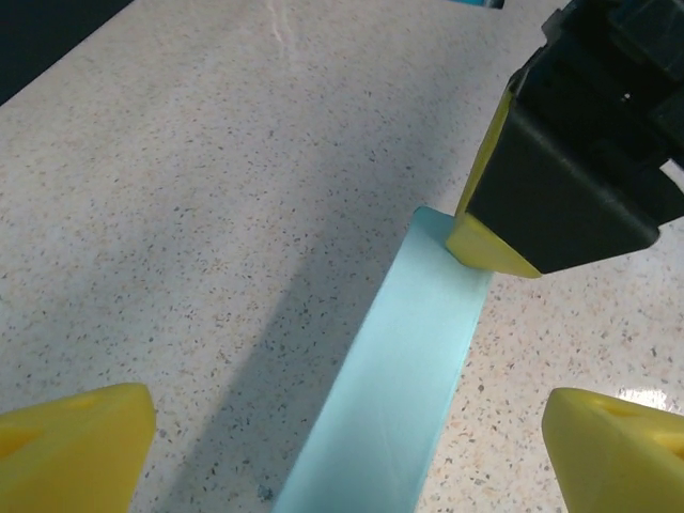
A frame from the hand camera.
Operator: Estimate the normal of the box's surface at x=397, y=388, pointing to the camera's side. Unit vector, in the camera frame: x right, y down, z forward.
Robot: x=-0.06, y=-0.45, z=-0.89
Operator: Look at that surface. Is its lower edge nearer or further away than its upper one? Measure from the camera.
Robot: Nearer
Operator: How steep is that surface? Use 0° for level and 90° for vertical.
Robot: 4°
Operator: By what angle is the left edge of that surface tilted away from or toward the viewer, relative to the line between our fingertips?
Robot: 2° away from the viewer
